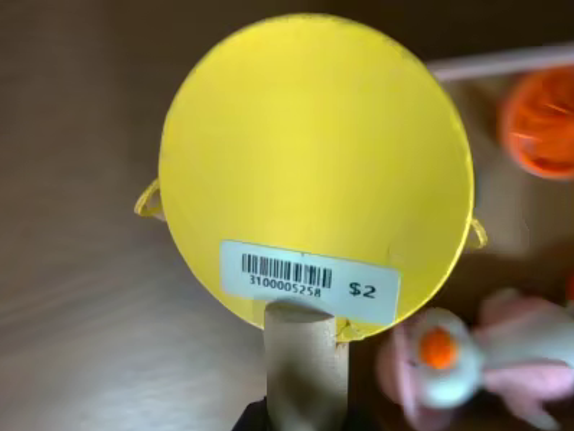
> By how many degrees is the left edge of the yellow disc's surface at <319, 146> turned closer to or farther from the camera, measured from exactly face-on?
15° farther
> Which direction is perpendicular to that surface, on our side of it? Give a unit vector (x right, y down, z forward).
x=-0.32, y=0.22, z=-0.92
